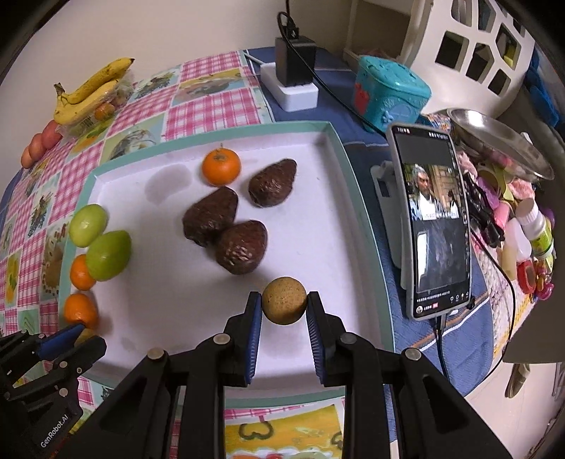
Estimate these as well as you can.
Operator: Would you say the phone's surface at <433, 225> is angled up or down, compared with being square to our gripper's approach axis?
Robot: up
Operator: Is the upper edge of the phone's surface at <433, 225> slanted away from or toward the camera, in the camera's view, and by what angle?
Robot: 7 degrees away
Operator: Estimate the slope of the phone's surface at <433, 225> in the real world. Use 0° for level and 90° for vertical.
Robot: 21 degrees
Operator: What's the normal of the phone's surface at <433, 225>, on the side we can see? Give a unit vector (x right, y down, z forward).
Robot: (-0.04, -0.08, -1.00)
